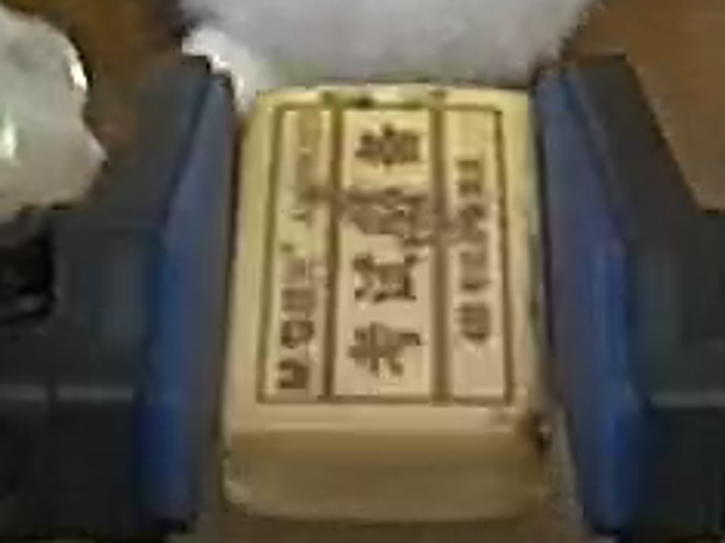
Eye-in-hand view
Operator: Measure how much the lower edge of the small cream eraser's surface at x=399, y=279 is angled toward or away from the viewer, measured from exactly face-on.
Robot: 29° toward the viewer
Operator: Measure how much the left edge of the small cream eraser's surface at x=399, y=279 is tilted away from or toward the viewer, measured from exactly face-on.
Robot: 4° toward the viewer
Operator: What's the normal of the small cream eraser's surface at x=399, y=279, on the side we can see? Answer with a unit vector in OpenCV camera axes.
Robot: [0.06, -0.49, -0.87]
